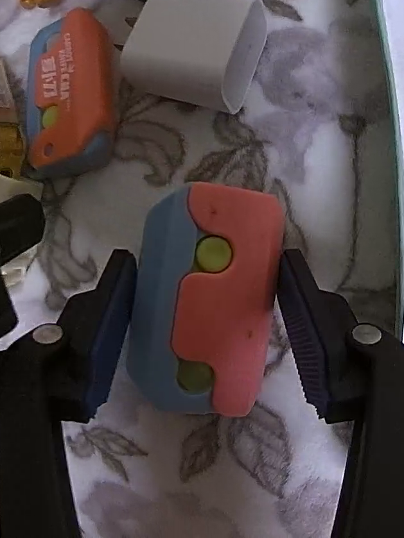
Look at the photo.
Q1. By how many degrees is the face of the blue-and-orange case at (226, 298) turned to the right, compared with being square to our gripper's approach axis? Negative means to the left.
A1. 7

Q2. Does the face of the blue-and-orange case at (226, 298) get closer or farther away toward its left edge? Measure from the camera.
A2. closer

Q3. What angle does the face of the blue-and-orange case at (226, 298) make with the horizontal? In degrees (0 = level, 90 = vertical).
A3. 23 deg

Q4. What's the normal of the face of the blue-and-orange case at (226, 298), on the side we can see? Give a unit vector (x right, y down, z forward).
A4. [0.11, -0.02, -0.99]

